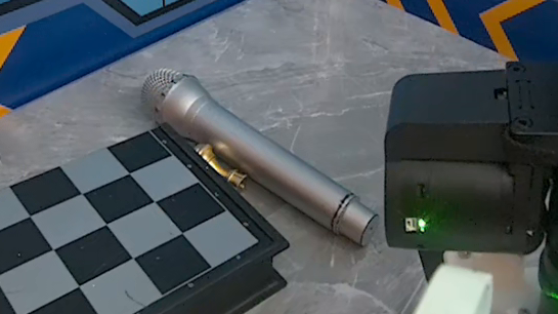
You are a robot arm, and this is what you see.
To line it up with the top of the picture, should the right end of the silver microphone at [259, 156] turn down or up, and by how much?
turn it up by 34 degrees

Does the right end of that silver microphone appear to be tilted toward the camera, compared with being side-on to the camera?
yes

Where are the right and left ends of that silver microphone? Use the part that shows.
[369, 230] and [145, 79]

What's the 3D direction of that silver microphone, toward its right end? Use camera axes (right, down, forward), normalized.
x=0.77, y=0.48, z=-0.42

